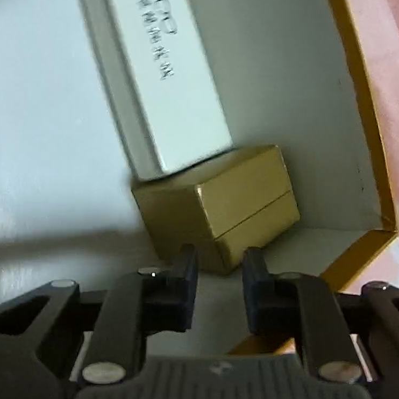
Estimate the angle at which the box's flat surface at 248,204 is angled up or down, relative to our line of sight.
down by 1 deg
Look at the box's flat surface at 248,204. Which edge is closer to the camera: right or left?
left
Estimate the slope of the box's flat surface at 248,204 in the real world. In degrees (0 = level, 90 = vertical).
8 deg
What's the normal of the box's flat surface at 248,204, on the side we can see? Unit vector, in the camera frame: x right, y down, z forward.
(0.53, 0.00, -0.85)
